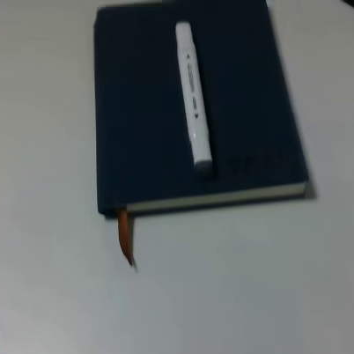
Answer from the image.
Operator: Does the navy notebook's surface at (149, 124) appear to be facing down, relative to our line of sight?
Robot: No
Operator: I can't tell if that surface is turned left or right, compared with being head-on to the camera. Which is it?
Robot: Left
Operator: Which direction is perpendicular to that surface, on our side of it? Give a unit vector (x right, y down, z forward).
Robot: [-0.08, -0.56, -0.83]
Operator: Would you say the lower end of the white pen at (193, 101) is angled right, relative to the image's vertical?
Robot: Yes
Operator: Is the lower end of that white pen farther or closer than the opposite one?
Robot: Closer
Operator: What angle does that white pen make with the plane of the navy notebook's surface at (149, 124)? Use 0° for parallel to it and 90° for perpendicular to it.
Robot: 1 degree
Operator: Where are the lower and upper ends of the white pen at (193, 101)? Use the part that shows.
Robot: (204, 175) and (181, 22)
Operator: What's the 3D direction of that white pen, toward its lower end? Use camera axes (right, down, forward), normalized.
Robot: [0.09, 0.81, -0.58]
